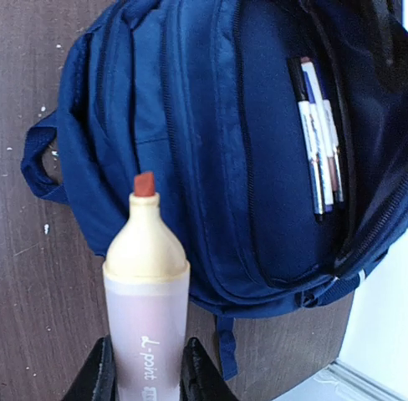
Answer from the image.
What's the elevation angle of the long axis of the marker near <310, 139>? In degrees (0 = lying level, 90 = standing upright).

3 deg

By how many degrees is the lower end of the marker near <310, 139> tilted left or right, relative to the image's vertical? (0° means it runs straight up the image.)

9 deg right

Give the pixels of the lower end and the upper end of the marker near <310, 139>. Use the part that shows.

<318, 221> and <292, 58>

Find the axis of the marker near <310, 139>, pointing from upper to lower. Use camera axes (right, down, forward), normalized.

(0.14, 0.98, 0.13)

